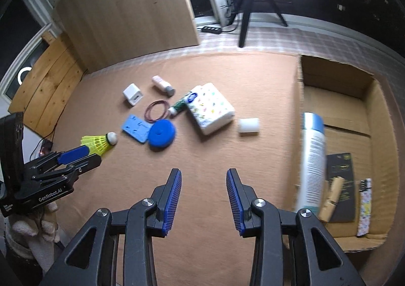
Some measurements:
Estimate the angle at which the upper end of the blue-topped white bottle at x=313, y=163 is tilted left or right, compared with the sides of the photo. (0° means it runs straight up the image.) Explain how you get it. Ends: upper x=311, y=111; lower x=307, y=214
Result: Right by 3°.
